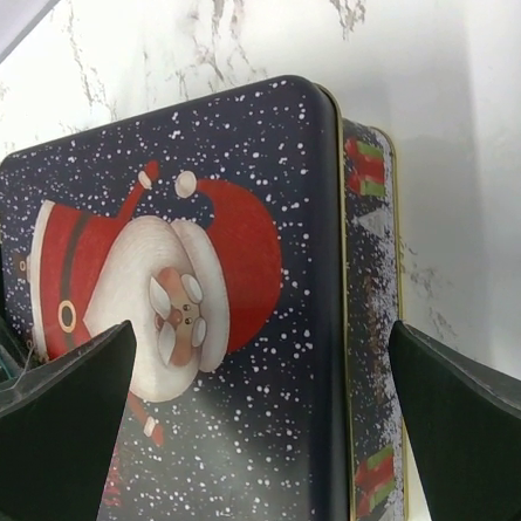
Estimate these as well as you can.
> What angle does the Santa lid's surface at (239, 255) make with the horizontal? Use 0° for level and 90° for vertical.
10 degrees.
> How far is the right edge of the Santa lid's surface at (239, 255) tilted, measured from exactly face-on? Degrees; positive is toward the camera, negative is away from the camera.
36
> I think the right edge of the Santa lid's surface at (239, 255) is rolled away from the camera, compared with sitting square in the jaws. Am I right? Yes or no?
No.
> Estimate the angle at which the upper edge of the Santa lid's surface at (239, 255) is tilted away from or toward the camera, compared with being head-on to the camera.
Away from the camera by 1 degree.
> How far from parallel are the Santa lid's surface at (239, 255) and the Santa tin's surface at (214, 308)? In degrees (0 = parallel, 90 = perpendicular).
1 degree.
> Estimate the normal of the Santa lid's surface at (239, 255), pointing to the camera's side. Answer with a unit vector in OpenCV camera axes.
x=-0.55, y=0.00, z=-0.83
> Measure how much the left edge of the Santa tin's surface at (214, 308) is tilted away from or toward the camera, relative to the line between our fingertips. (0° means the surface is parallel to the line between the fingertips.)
Away from the camera by 32 degrees.
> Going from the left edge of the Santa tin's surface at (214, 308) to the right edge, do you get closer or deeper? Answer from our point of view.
Closer.
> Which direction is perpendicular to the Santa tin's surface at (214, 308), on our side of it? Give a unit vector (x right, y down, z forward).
x=-0.53, y=0.01, z=-0.85
